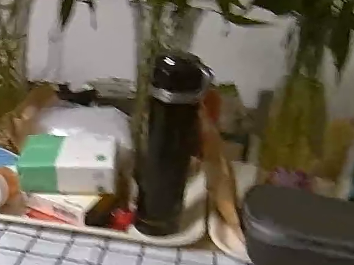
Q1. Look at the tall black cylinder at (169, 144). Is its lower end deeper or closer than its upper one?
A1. deeper

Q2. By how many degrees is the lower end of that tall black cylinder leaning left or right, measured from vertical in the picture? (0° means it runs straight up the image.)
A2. left by 11 degrees

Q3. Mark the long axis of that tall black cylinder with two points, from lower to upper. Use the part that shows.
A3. (151, 235) and (185, 53)

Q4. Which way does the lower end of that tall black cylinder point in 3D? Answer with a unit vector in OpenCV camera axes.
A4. x=-0.19, y=0.92, z=0.35

